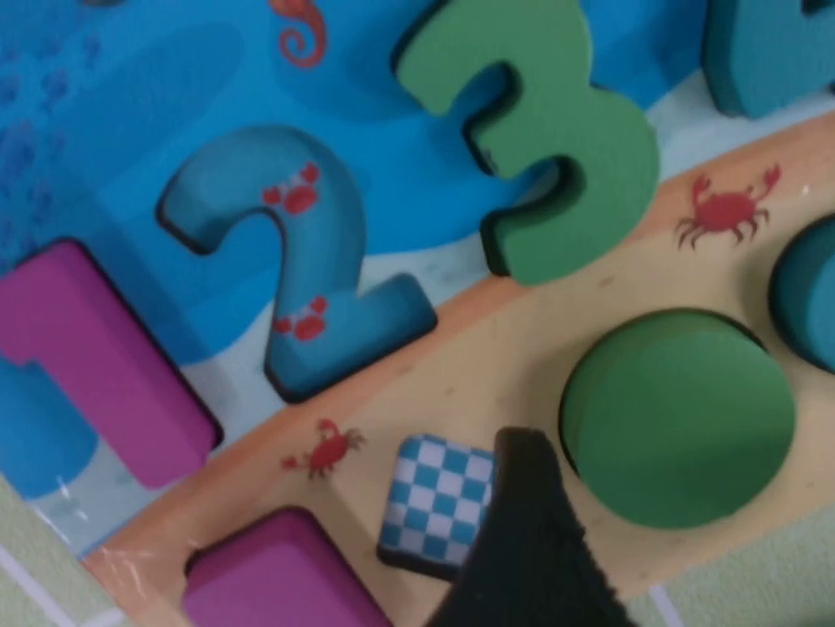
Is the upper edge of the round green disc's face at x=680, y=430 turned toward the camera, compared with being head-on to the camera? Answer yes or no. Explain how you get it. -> Normal (right, down, forward): [0.00, 0.31, -0.95]
Result: Yes.
